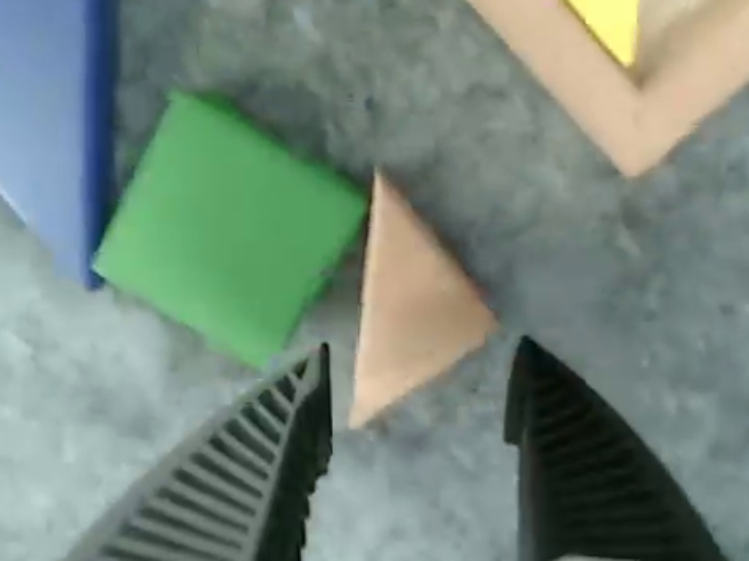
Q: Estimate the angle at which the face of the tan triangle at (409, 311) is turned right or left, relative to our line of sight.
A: 3° left.
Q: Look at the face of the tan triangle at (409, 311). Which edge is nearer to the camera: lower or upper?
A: Upper.
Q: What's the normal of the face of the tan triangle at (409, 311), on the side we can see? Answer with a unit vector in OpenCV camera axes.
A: (-0.10, 0.33, -0.94)
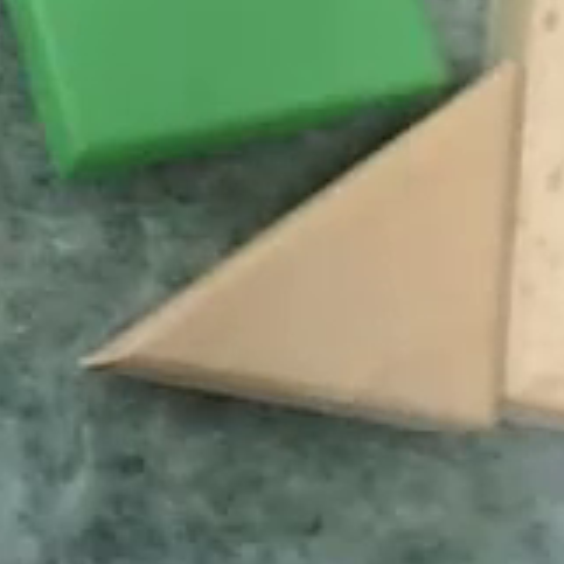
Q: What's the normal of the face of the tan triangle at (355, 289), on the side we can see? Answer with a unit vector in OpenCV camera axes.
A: (0.30, -0.18, -0.94)
